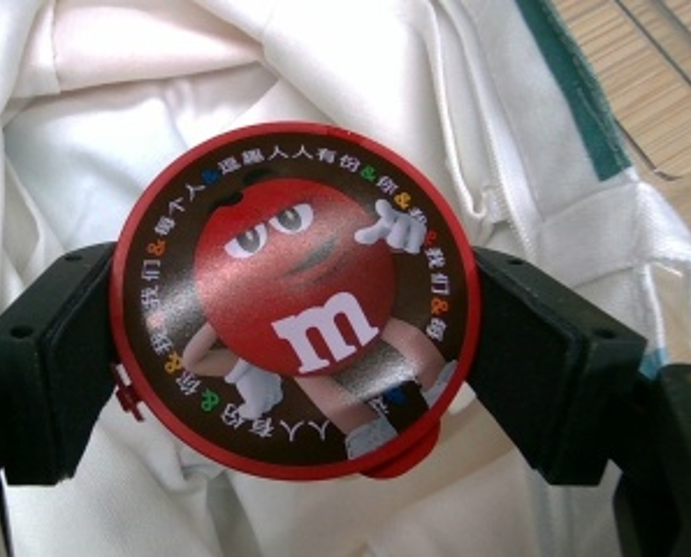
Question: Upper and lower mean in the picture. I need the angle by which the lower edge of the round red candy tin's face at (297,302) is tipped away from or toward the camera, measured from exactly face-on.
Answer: Toward the camera by 13 deg

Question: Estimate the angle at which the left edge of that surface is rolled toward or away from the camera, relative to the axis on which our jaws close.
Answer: 0 deg

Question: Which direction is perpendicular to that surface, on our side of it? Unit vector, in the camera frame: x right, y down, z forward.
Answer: (0.17, -0.27, -0.95)

